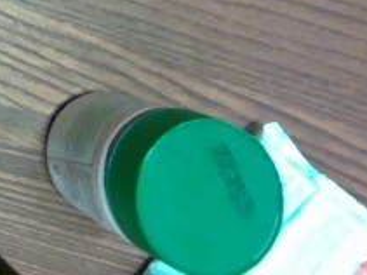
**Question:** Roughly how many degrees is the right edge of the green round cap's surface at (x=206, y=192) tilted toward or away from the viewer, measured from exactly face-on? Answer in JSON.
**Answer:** {"direction": "away", "degrees": 39}

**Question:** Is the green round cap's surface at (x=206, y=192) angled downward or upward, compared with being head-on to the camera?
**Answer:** down

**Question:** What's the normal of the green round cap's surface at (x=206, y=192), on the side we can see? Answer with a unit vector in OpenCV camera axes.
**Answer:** [0.60, 0.17, -0.79]

